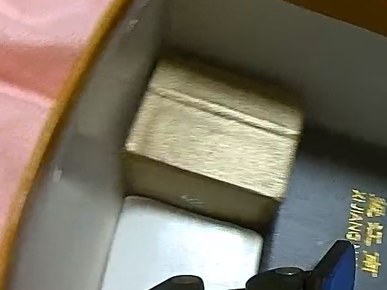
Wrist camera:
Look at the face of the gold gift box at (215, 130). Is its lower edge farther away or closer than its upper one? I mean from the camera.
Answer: closer
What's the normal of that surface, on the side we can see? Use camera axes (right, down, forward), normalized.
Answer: (0.08, -0.34, -0.94)
